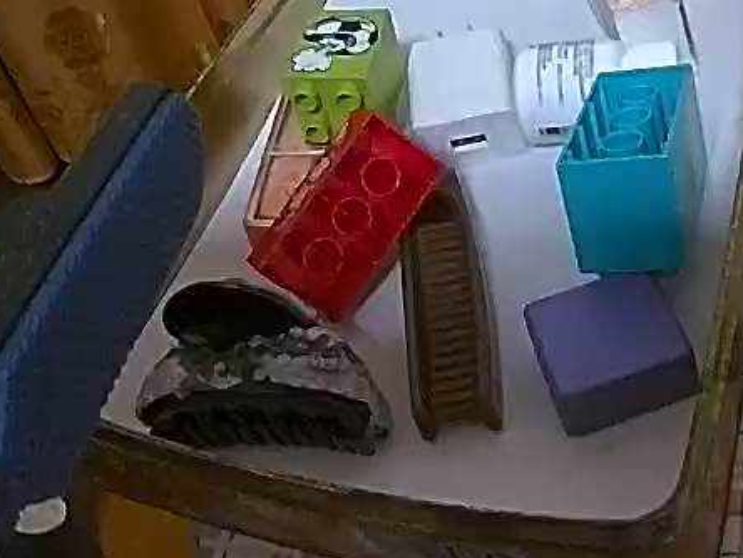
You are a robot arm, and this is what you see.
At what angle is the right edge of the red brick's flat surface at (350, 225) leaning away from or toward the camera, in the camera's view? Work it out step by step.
Normal (right, down, forward): [0.22, 0.14, -0.97]
Result: away by 11°

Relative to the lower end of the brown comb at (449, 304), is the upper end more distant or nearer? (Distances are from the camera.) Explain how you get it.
Ends: upper (439, 168); lower (460, 440)
Axis, lower to upper (right, down, forward): [0.01, -0.77, 0.64]
Result: more distant

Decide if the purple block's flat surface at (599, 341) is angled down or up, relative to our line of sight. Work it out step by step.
Normal (right, down, forward): [-0.28, -0.66, -0.70]
Result: up

